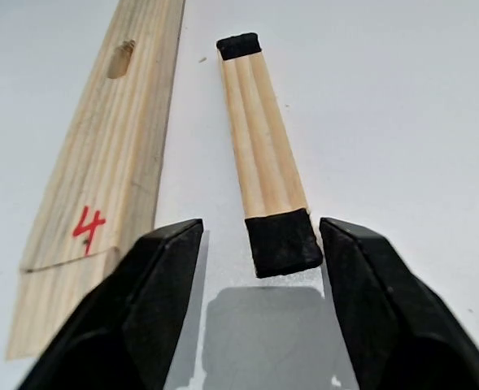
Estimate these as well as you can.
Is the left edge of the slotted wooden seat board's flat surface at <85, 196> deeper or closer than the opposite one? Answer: deeper
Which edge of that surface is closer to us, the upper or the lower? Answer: lower
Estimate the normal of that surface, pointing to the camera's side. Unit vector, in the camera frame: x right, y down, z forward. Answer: [-0.23, -0.50, -0.84]
